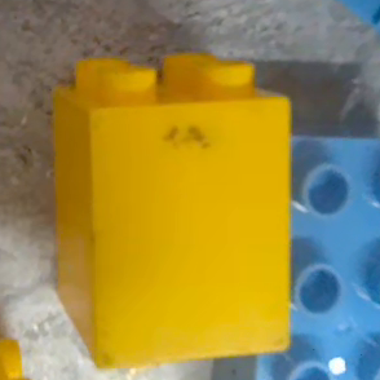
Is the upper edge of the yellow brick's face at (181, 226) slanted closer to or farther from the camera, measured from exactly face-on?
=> closer
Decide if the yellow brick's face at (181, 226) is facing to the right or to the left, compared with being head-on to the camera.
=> right
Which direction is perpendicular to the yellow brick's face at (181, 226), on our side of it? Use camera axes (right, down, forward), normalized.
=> [0.31, 0.23, -0.92]
